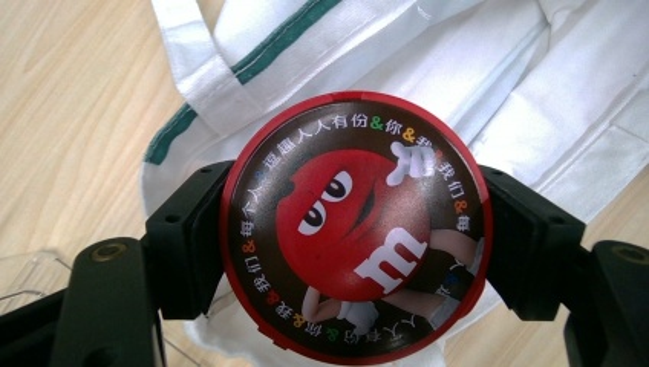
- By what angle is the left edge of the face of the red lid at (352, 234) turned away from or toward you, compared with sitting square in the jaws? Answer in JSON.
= {"direction": "away", "degrees": 2}
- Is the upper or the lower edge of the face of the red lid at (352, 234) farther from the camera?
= the lower edge
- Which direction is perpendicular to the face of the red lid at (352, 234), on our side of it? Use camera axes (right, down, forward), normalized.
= (-0.03, 0.07, -1.00)
